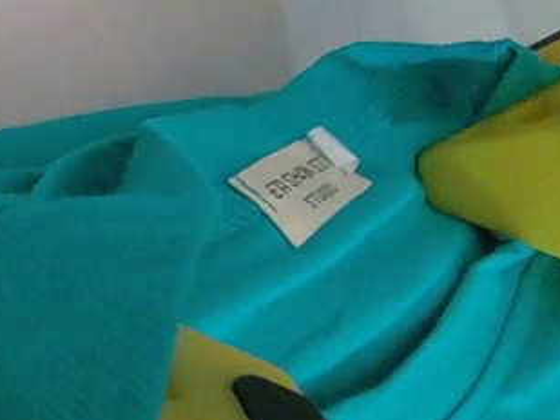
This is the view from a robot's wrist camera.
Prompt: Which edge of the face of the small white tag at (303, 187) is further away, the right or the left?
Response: the right edge

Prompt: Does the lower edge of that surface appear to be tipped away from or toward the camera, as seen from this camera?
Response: toward the camera

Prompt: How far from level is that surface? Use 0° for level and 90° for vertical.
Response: 15°

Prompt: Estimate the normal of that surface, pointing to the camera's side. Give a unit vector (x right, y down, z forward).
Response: (0.71, -0.37, -0.60)

